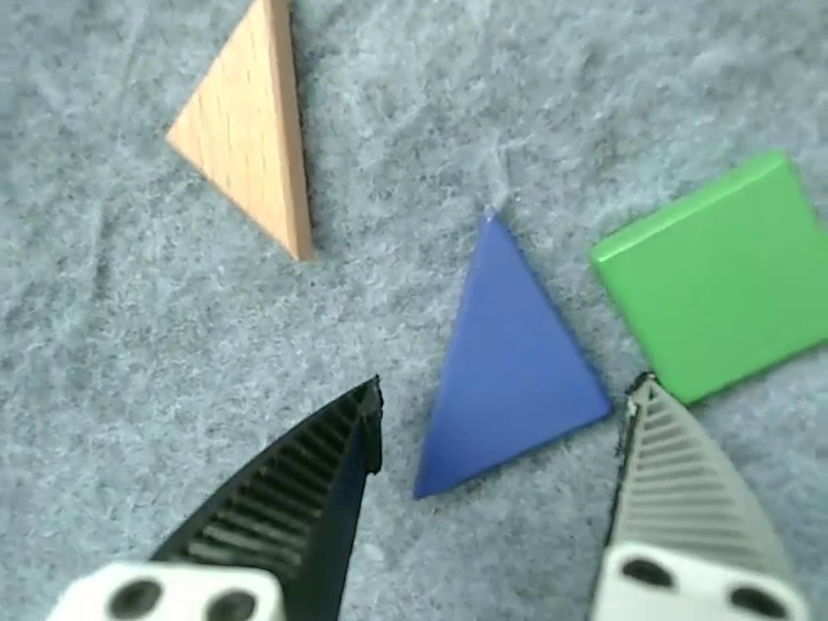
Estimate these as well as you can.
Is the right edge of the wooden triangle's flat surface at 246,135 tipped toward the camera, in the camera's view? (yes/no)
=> yes
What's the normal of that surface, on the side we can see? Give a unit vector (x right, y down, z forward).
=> (-0.20, 0.29, -0.94)
